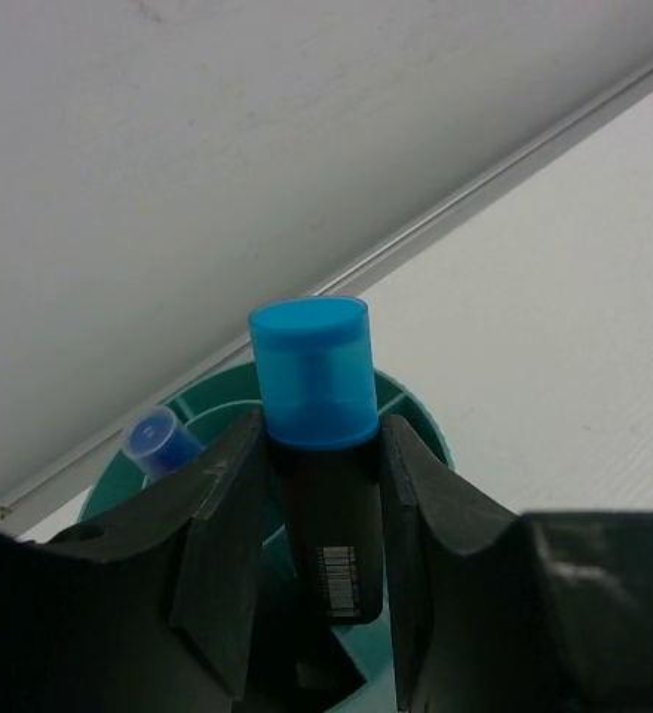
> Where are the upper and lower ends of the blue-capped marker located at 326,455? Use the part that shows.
311,297 and 342,625
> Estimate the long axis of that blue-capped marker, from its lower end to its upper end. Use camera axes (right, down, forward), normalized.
[-0.08, -0.91, -0.40]
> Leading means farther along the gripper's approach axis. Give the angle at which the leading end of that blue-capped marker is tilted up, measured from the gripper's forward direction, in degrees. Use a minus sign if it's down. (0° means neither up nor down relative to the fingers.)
64
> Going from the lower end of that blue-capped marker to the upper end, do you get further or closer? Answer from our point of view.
closer
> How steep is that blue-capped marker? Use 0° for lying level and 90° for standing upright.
64 degrees
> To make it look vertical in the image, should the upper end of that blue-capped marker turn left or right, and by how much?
turn it 5 degrees right
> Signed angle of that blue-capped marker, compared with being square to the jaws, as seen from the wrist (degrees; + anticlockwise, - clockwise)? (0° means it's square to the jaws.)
4
